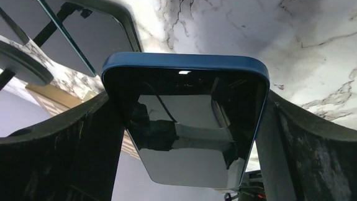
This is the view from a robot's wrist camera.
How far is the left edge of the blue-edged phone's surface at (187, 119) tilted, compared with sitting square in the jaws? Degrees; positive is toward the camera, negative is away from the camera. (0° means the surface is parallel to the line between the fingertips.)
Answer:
-3
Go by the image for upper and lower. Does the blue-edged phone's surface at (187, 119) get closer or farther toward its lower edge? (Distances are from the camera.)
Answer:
Farther
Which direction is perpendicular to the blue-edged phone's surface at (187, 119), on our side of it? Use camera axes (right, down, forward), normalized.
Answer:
x=-0.10, y=0.78, z=-0.61
